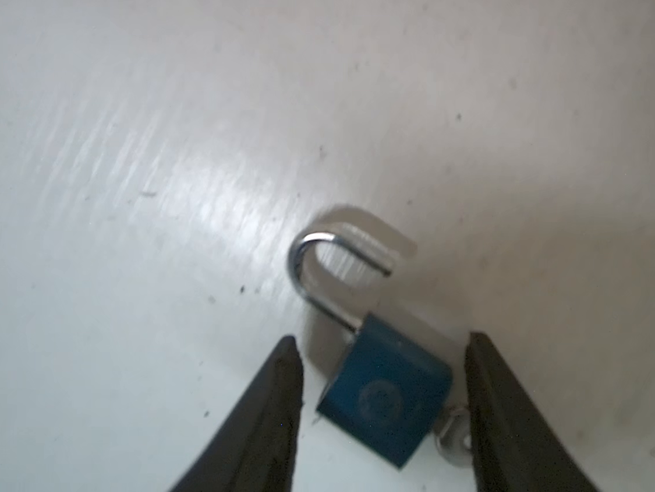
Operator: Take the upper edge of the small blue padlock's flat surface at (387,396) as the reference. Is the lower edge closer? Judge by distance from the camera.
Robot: No
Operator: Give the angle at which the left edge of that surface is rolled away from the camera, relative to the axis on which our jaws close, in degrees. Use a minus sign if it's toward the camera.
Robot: 5
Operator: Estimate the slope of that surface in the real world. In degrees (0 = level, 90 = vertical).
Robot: 5 degrees
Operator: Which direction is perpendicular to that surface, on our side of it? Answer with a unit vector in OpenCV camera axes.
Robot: x=-0.21, y=0.28, z=-0.94
